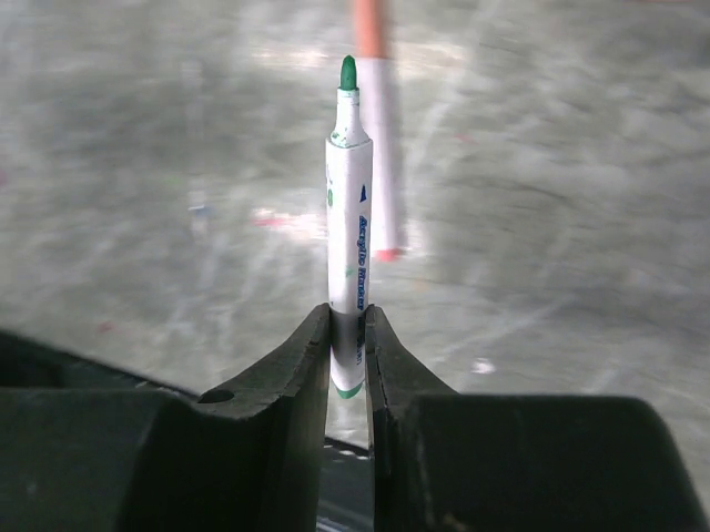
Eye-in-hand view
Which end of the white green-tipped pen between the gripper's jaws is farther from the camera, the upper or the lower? Lower
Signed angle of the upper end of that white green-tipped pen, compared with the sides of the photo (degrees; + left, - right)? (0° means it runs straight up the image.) 0
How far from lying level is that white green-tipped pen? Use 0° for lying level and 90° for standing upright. 7 deg
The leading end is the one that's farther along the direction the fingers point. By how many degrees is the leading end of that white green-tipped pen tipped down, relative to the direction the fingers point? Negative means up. -64
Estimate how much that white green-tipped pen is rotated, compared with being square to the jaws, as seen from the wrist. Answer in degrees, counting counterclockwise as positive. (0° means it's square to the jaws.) -1
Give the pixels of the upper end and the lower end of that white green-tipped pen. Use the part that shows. (349, 55) and (347, 397)
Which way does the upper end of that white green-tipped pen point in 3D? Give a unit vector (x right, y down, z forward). x=0.01, y=-0.91, z=-0.42
